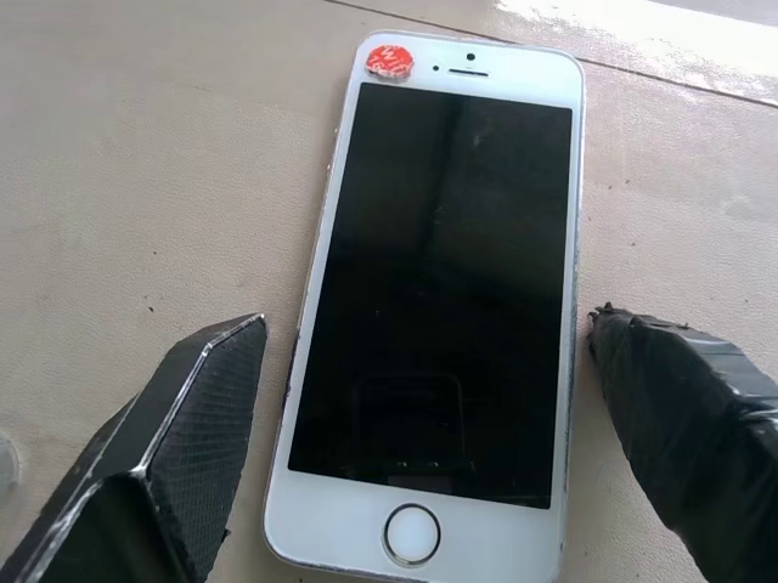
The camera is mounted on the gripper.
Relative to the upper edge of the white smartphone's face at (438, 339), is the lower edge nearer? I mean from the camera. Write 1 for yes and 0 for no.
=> 1
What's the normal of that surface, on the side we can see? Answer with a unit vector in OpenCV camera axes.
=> x=0.02, y=-0.31, z=-0.95
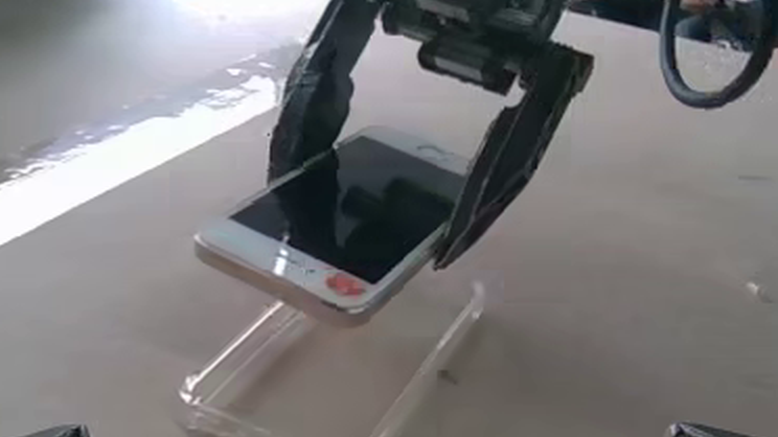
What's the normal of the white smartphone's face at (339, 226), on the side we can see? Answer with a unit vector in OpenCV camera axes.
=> x=0.15, y=-0.85, z=-0.50
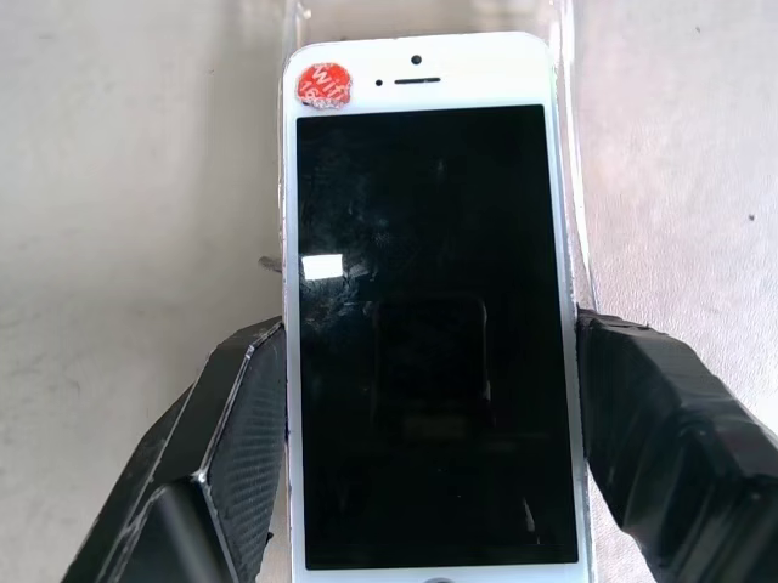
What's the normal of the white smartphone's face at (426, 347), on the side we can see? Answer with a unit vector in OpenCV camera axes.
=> x=-0.04, y=-0.15, z=-0.99
